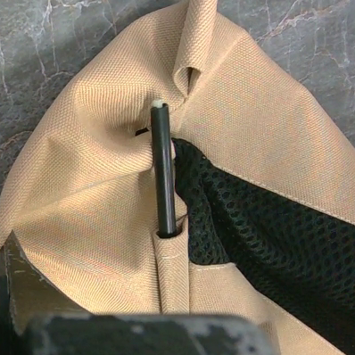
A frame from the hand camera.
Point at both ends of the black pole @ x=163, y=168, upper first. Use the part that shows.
x=158, y=99 and x=168, y=237

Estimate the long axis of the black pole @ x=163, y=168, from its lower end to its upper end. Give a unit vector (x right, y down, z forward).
[-0.06, -0.98, -0.20]

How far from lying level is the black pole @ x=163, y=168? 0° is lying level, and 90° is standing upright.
14 deg

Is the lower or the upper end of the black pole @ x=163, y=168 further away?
lower

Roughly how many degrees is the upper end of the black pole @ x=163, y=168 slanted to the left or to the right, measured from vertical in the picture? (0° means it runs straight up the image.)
4 deg left

